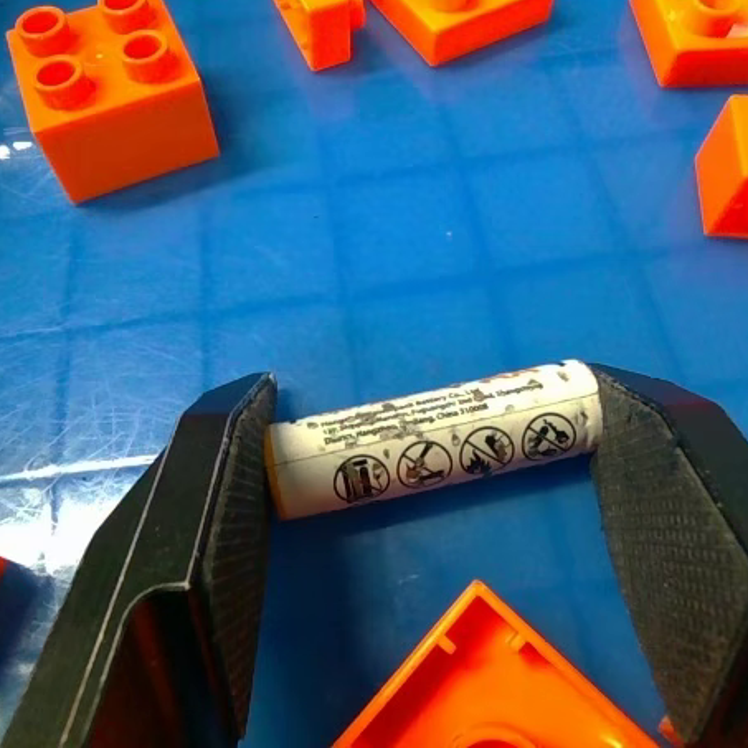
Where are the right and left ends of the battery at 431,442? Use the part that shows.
602,400 and 270,482
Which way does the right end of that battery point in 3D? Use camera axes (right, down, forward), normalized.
(0.96, -0.23, 0.15)
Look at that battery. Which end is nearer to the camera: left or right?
left
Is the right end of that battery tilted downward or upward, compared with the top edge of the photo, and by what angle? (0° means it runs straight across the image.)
14 deg up
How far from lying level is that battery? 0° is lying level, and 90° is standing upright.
0 deg
